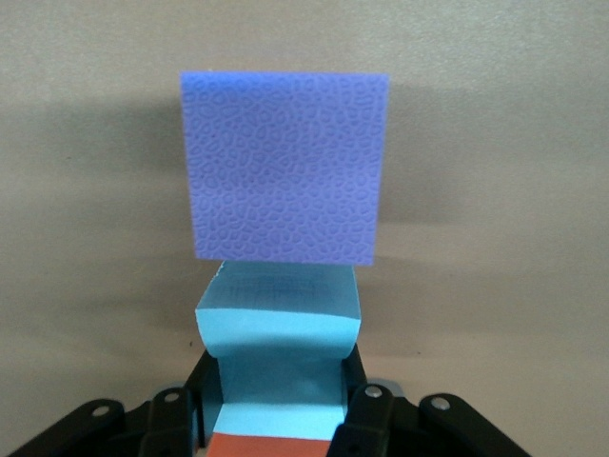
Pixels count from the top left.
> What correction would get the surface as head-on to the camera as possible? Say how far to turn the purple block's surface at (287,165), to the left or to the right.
Turn it 8° right.
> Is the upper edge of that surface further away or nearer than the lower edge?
Nearer.
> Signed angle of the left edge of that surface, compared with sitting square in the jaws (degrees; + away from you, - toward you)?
6
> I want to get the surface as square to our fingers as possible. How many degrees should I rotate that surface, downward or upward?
Turn it 13° up.
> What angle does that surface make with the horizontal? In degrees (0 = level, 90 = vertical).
3°.
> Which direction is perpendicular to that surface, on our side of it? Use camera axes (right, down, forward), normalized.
(-0.10, 0.33, -0.94)
